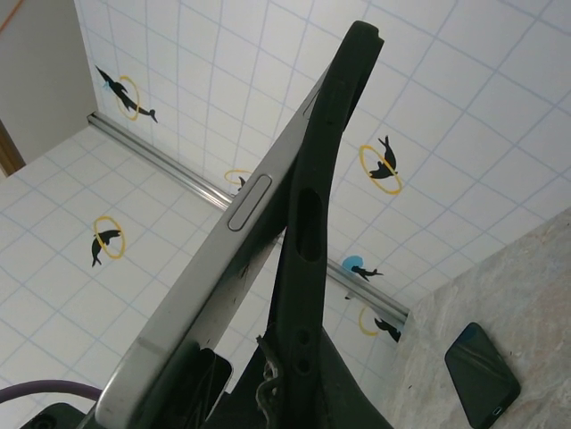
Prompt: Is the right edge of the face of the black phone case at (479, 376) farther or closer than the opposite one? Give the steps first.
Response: Normal (right, down, forward): (-0.84, -0.54, 0.09)
Result: Closer

